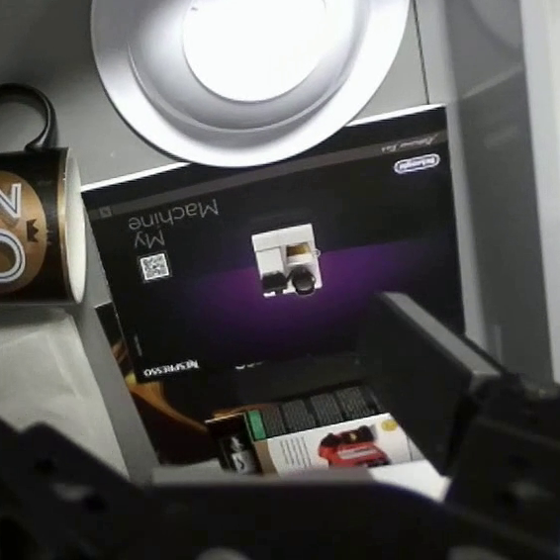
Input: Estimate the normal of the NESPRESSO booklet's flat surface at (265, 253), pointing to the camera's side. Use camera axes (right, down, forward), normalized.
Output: (0.16, 0.45, -0.88)
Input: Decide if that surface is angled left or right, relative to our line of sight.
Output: Right
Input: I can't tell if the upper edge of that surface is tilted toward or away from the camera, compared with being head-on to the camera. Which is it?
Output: Toward
